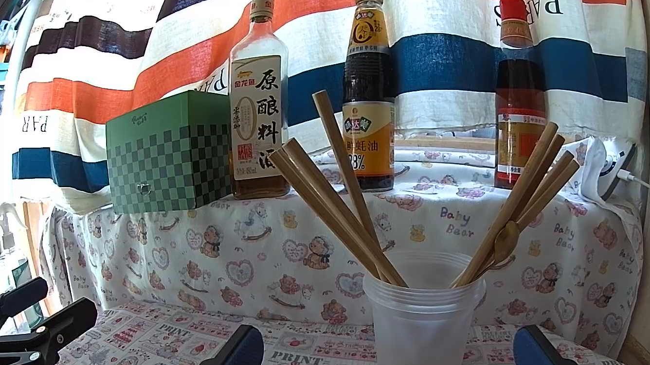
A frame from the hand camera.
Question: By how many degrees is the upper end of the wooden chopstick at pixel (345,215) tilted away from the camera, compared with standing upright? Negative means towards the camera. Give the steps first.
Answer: Ends: upper (288,141); lower (404,289)
Axis, lower to upper (right, down, forward): [-0.61, -0.79, -0.03]
Up: [-0.04, -1.00, -0.09]
Result: 0

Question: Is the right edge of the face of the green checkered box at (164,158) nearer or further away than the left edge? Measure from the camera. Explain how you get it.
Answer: Normal (right, down, forward): [-0.23, 0.17, -0.96]
Result: nearer

